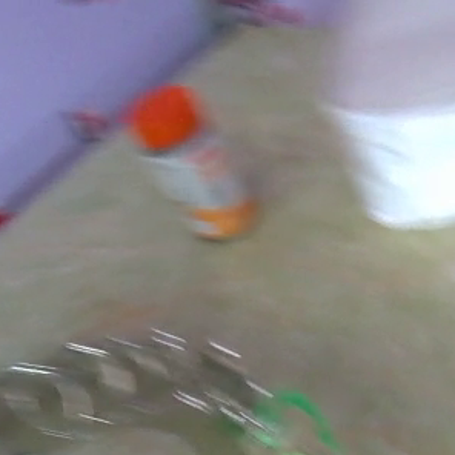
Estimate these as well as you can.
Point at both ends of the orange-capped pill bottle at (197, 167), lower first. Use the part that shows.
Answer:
(239, 236) and (150, 92)
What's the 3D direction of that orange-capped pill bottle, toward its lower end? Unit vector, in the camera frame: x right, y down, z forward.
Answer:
x=0.45, y=0.74, z=0.51
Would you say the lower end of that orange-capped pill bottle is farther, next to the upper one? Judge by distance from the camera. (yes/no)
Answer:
Yes.
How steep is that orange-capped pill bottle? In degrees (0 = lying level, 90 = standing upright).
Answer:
88 degrees.
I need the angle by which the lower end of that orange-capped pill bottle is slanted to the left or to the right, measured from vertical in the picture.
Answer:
32 degrees to the right.
